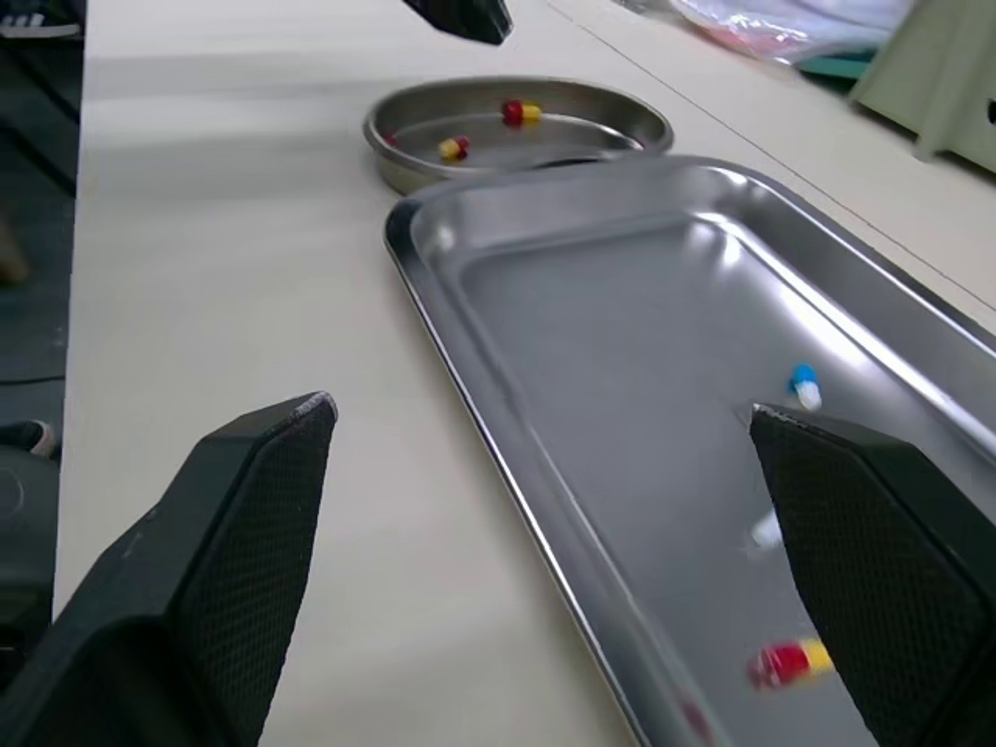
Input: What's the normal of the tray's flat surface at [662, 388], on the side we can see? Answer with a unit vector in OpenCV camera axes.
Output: (0.09, -0.70, -0.71)
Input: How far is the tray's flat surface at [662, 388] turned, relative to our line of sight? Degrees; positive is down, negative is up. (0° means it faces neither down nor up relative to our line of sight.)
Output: -45
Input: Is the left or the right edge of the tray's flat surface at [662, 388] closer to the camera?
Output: The left edge.
